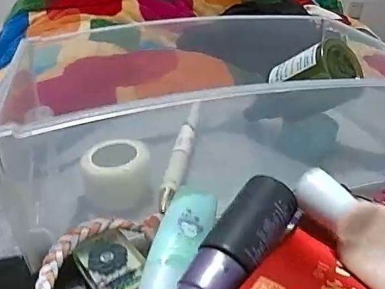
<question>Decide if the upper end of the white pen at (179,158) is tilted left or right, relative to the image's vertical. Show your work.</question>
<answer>Ends: upper (198,102); lower (161,214)
Result: Right</answer>
